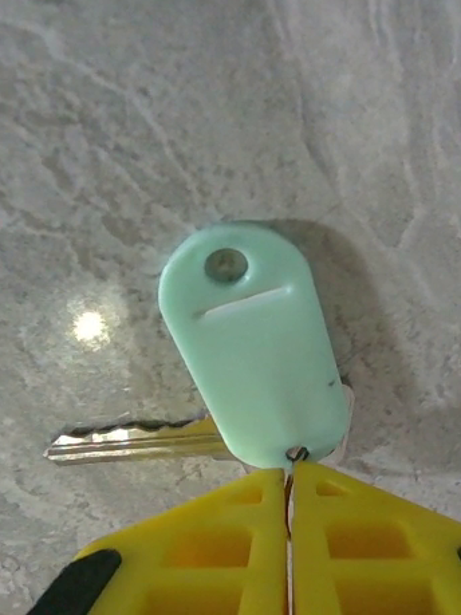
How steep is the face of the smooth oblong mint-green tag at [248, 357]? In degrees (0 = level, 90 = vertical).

6 degrees

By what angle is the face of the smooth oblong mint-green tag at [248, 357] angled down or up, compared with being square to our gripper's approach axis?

4 degrees down

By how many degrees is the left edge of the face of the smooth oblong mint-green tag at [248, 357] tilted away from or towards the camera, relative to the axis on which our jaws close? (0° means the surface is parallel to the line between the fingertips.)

7 degrees towards the camera

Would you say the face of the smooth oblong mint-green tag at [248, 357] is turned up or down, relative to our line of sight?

down

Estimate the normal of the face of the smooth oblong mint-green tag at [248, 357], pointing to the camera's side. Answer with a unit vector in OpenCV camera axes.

x=0.05, y=0.50, z=-0.86

